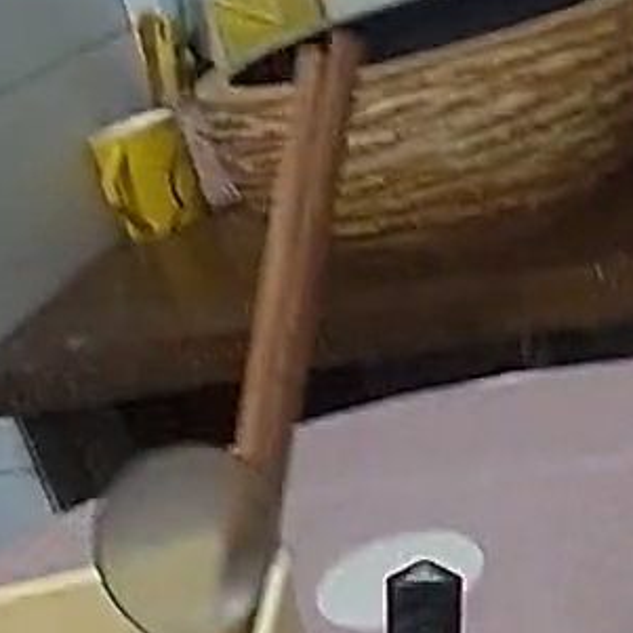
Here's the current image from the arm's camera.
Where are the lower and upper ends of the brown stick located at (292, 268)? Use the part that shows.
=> (254, 509) and (335, 29)
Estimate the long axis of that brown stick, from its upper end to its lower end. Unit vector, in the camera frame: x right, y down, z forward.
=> [-0.16, 0.99, -0.04]
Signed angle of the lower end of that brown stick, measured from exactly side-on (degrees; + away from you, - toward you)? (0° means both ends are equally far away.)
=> -4
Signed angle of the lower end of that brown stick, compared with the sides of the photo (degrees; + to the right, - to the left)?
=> -10
